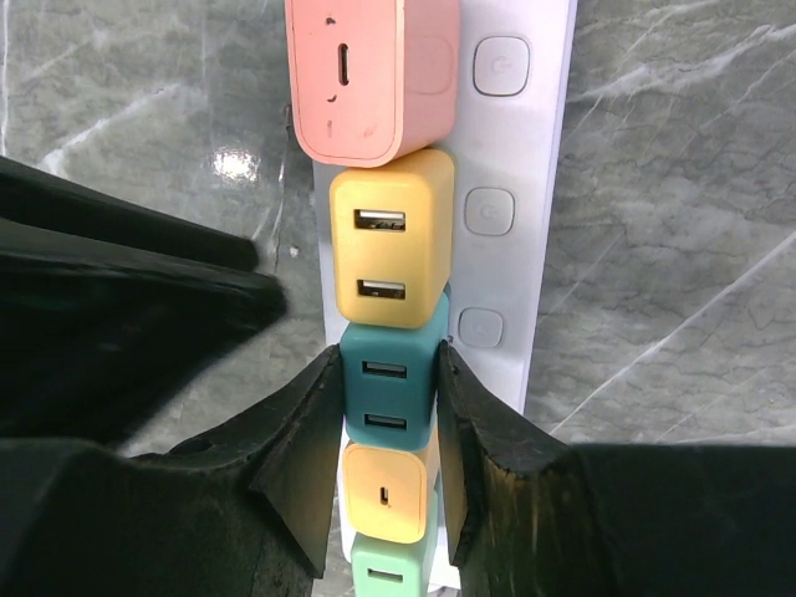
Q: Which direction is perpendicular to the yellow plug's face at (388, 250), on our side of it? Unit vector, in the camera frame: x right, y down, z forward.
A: [-0.21, 0.41, -0.89]
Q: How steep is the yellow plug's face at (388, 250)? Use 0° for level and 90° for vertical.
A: 3 degrees
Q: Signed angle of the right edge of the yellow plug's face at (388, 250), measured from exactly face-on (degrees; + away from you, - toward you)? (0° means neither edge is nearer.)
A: -14
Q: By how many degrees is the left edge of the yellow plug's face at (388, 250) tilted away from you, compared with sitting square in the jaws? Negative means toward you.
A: 11
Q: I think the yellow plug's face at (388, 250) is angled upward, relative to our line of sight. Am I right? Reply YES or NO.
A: NO
